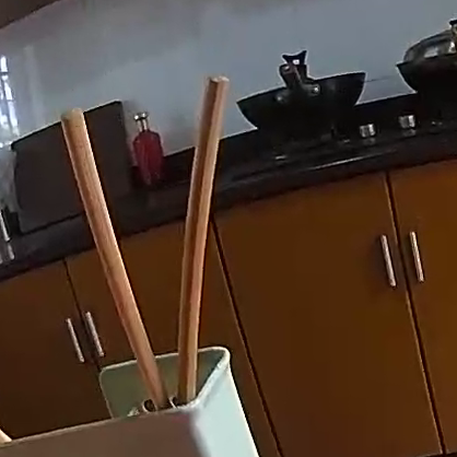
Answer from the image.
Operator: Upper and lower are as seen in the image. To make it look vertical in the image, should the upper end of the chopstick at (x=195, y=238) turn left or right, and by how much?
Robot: Turn it 5 degrees left.
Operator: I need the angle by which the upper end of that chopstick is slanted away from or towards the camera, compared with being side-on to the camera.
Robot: 25 degrees towards the camera.
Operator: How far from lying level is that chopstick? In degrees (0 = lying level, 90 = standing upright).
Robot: 64 degrees.
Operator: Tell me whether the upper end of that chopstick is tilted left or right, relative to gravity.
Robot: Right.
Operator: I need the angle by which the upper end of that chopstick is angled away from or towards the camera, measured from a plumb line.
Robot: 18 degrees towards the camera.
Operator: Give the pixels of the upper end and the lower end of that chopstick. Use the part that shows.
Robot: (x=218, y=76) and (x=187, y=403)
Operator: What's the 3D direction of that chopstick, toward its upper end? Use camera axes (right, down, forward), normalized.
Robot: [0.09, -0.92, -0.39]
